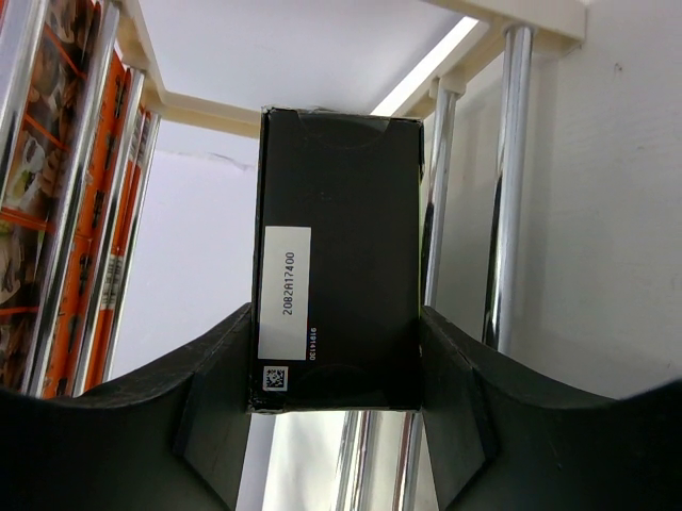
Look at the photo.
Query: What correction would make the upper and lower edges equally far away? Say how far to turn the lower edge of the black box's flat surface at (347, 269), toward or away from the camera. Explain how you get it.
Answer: Normal (right, down, forward): [0.11, -0.15, -0.98]
Result: turn it away from the camera by 7 degrees
